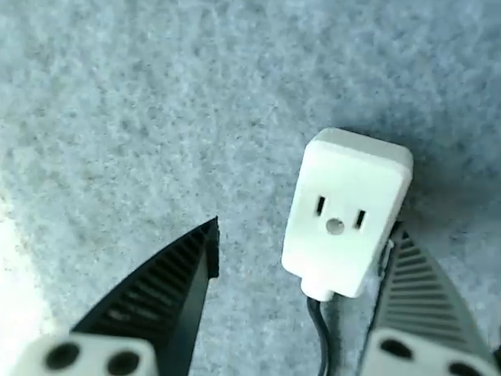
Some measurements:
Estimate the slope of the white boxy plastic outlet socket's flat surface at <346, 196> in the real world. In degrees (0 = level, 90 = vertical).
6 degrees.
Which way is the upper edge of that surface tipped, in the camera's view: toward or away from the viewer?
Toward the viewer.
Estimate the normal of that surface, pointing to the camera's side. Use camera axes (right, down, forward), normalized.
(-0.35, 0.38, -0.86)
